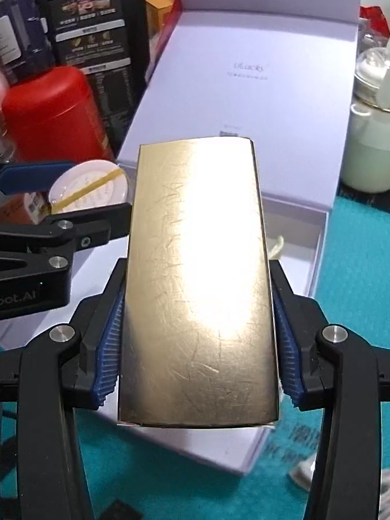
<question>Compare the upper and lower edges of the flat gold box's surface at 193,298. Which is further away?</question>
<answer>upper</answer>
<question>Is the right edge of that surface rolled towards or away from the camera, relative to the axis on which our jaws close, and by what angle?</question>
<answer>7° towards</answer>
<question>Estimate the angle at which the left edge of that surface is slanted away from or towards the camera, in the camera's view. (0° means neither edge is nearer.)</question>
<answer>8° away</answer>
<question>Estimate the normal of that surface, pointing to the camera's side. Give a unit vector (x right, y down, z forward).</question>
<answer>(-0.13, -0.37, -0.92)</answer>
